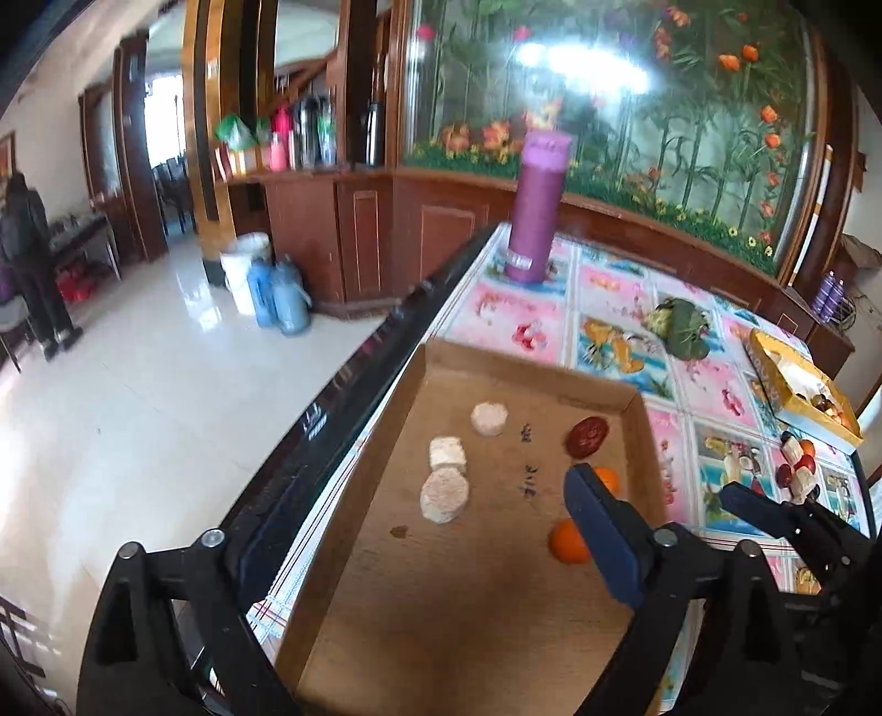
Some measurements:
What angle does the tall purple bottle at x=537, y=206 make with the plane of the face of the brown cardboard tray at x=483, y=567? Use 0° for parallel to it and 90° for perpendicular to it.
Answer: 90 degrees
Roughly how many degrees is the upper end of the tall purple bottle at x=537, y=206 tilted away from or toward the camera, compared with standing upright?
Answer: 1 degree toward
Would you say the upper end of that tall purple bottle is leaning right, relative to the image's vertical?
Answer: yes
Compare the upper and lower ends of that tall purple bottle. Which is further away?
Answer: lower
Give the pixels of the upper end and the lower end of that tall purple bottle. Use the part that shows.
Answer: x=550, y=130 and x=522, y=282
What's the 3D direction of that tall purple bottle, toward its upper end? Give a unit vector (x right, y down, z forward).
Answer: [0.06, -0.75, -0.66]
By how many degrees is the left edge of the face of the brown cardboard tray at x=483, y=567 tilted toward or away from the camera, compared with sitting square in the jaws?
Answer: 3 degrees toward
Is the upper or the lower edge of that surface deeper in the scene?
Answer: upper
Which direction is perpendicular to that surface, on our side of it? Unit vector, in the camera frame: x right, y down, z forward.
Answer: [0.06, -0.75, -0.65]
